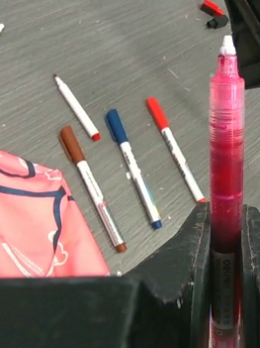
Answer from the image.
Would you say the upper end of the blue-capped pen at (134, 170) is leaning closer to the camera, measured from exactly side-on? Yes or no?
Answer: No
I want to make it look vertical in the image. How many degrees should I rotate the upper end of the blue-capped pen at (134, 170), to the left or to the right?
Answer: Turn it 23° to the right
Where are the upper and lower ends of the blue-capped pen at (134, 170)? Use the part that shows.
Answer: (109, 110) and (159, 228)
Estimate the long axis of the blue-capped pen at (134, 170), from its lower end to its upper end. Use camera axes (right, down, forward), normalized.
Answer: x=-0.36, y=-0.89, z=0.28
